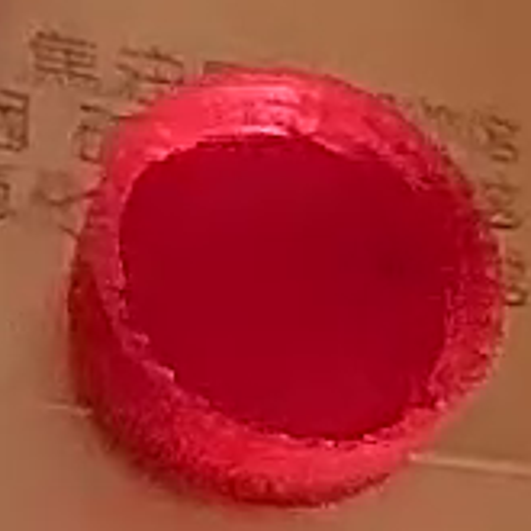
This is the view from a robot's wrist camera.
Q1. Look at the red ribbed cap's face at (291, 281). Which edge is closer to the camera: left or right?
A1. left

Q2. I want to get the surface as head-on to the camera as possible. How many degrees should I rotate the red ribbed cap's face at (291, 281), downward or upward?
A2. turn it down by 29 degrees

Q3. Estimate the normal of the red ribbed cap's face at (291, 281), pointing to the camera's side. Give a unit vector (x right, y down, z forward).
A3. (0.15, -0.48, -0.86)

